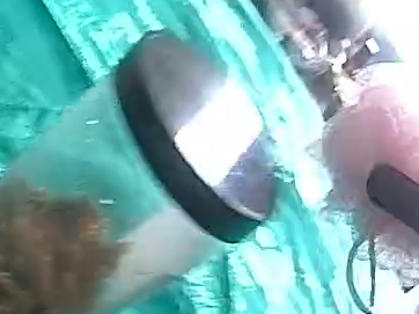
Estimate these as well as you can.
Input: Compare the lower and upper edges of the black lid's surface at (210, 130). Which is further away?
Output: the upper edge
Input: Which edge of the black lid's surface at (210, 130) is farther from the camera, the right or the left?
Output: the right edge
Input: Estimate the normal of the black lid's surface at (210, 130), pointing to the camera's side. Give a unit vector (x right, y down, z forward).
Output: x=0.75, y=-0.52, z=-0.41
